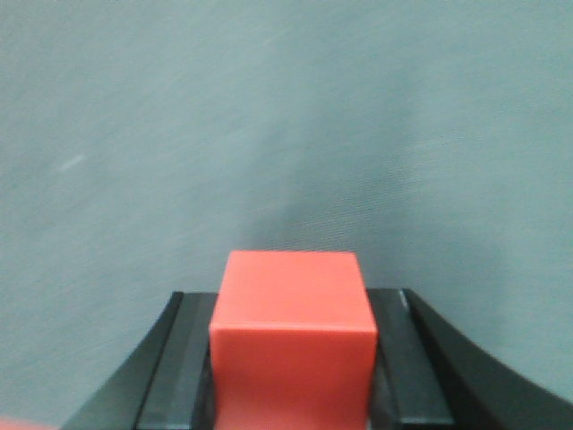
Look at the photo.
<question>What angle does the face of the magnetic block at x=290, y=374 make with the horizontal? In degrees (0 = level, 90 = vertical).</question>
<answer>36 degrees.</answer>
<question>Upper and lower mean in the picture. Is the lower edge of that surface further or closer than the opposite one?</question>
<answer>Further.</answer>
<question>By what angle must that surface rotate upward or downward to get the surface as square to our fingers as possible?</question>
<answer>Turn it upward by 1 degree.</answer>
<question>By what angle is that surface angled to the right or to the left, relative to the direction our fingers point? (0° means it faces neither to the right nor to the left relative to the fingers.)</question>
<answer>To the left by 2 degrees.</answer>
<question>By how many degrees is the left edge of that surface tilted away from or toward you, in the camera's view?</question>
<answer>Away from me by 1 degree.</answer>
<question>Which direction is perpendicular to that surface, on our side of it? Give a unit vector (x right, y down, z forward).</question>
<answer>x=-0.02, y=0.41, z=-0.91</answer>
